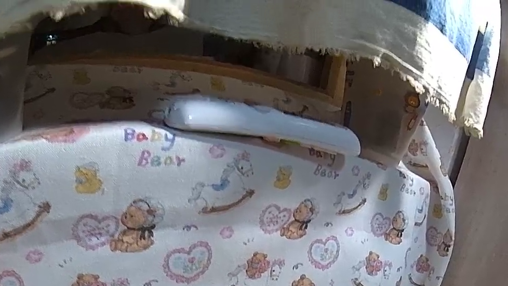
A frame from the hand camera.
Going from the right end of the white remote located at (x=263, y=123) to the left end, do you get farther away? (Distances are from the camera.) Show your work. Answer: Ends: left (x=162, y=112); right (x=361, y=149)
Axis, right to left (right, down, forward): [-0.90, -0.13, -0.42]
Result: nope
